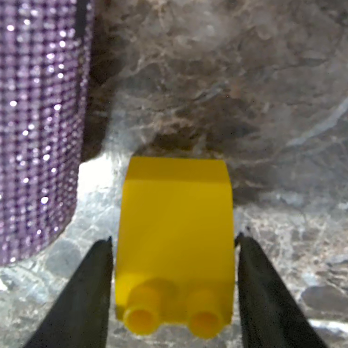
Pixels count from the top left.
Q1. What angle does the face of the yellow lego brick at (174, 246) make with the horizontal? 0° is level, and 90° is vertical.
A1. 40 degrees

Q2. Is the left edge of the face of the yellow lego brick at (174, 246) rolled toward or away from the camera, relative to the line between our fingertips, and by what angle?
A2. 0 degrees

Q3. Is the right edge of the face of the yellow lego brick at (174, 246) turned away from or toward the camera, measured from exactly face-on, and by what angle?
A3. away by 1 degree

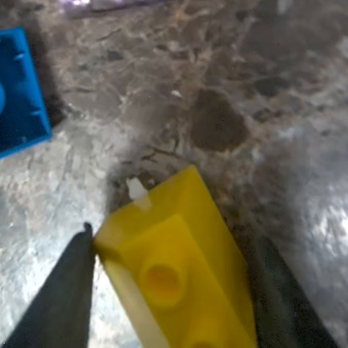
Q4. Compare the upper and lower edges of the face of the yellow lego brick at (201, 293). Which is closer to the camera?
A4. upper

